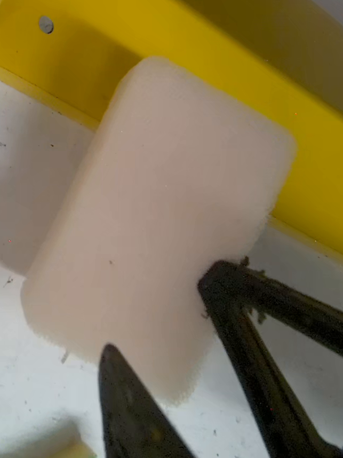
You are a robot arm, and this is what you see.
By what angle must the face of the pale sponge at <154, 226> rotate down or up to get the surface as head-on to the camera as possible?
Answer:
turn it up by 9°
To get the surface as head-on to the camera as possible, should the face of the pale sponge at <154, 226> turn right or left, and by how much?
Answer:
turn it left by 26°
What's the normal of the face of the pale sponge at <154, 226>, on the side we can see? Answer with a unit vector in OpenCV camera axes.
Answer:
(0.46, 0.14, -0.87)
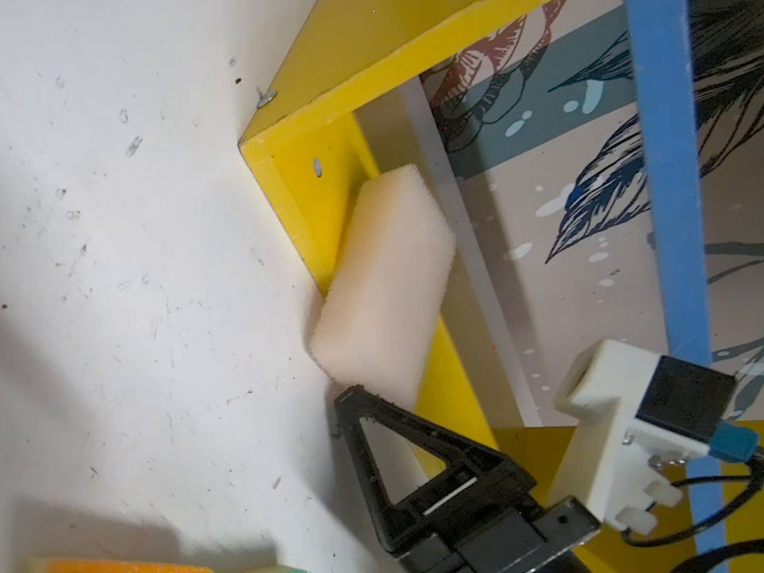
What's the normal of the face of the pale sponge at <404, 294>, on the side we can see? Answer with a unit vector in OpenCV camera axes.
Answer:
(0.85, -0.16, -0.50)
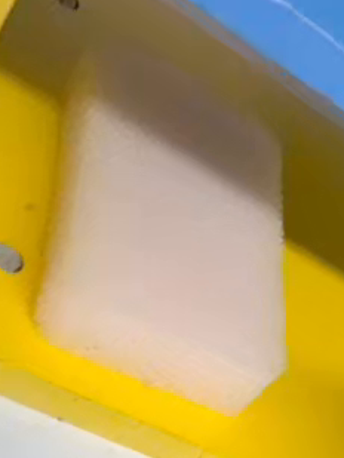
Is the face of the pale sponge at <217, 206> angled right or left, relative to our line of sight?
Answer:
right
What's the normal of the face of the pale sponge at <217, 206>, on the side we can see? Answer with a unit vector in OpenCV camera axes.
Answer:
(0.46, -0.60, -0.66)
